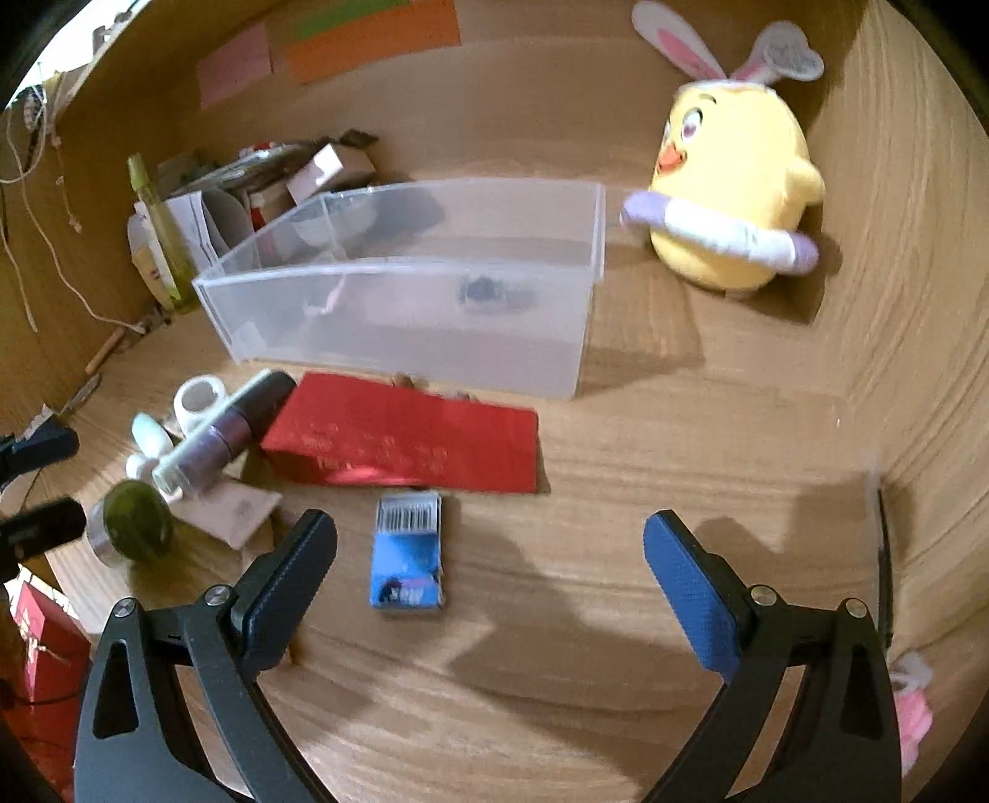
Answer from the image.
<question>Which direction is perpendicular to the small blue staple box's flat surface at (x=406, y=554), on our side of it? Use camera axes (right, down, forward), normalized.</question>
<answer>x=-0.08, y=-0.70, z=-0.71</answer>
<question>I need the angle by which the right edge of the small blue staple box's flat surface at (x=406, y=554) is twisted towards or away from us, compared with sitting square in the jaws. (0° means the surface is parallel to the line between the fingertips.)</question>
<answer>towards by 6°</answer>
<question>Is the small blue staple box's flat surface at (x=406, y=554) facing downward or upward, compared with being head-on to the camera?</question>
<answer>up</answer>
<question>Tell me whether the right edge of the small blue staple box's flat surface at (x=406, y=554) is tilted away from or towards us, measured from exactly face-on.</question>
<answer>towards</answer>
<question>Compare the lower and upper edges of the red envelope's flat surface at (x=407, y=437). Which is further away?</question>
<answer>upper</answer>
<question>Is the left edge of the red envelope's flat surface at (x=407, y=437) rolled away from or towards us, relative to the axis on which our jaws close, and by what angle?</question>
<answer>towards by 8°</answer>
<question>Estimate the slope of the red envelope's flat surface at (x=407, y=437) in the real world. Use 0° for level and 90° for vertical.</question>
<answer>13°</answer>
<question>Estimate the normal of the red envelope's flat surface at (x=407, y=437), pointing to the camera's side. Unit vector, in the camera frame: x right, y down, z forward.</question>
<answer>x=0.15, y=-0.71, z=-0.69</answer>
